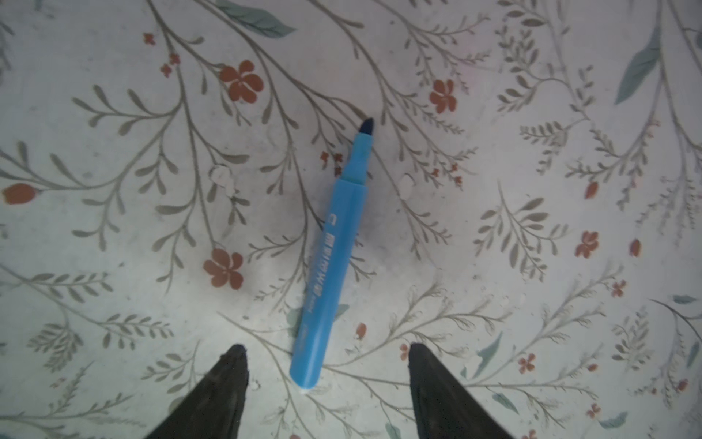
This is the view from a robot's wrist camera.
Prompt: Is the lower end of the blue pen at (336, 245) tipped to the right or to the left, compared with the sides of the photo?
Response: Left

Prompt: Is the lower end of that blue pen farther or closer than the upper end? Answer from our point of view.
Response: Farther

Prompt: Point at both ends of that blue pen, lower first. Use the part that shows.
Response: (299, 387) and (368, 117)

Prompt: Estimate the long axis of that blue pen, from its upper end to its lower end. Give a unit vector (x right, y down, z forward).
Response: [-0.26, 0.96, 0.13]

